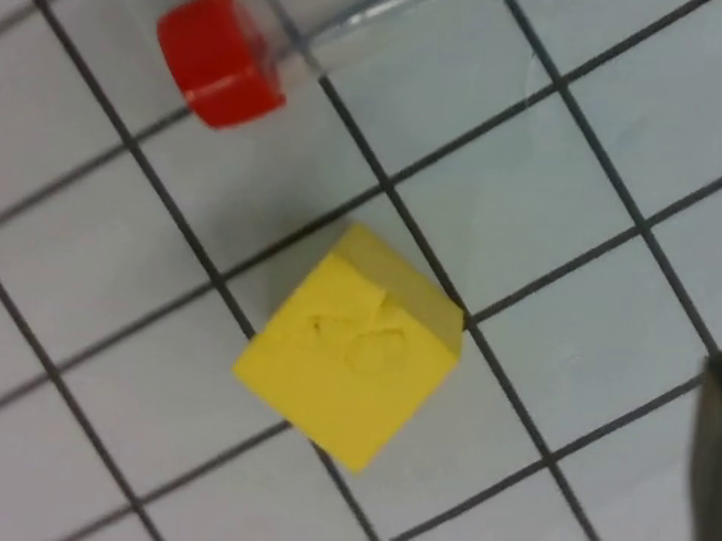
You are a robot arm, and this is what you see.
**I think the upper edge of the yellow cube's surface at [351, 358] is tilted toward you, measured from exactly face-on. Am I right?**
Yep

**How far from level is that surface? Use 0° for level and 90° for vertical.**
1 degree

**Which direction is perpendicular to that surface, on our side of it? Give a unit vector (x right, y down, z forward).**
(-0.16, 0.17, -0.97)

